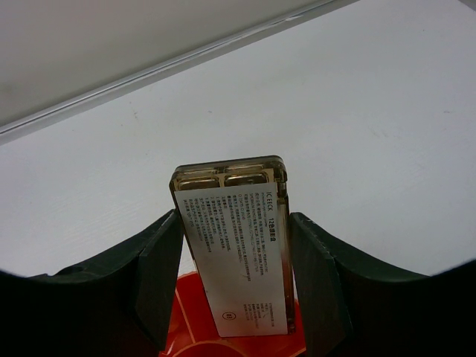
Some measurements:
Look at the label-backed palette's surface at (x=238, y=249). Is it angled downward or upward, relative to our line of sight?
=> downward
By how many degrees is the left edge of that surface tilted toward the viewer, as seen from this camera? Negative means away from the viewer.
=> -6
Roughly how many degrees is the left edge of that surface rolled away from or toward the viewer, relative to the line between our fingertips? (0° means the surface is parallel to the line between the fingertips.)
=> 4 degrees away from the viewer
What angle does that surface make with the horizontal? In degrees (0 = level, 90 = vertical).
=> 57 degrees
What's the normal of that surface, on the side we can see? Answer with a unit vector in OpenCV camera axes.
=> (-0.07, 0.49, -0.87)
